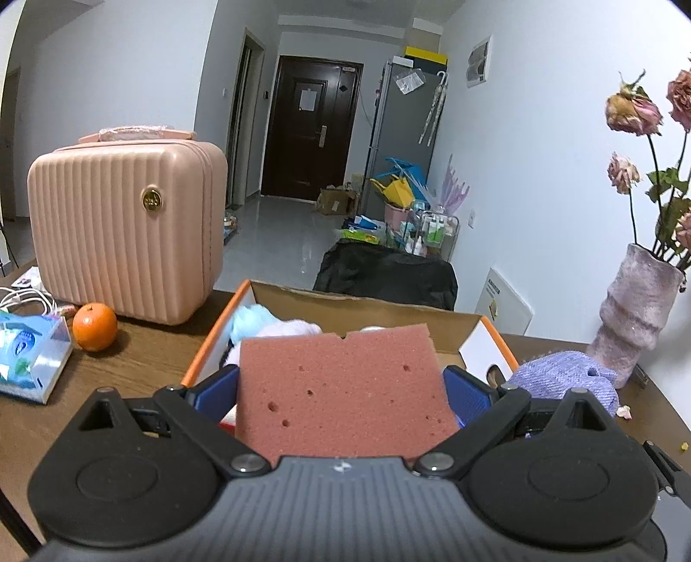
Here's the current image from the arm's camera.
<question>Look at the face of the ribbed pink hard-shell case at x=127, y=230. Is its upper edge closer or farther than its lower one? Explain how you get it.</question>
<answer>Normal (right, down, forward): x=0.03, y=0.43, z=-0.90
Result: Closer</answer>
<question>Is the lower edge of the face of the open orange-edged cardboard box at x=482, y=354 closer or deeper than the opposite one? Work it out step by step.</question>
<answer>Normal (right, down, forward): x=-0.93, y=-0.32, z=-0.17
Result: Closer</answer>
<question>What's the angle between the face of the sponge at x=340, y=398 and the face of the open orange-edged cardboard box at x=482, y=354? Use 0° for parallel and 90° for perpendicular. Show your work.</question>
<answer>Normal (right, down, forward): x=0.04, y=-0.70, z=-0.72
Other normal: x=-0.93, y=-0.32, z=-0.17
Result: 72°</answer>
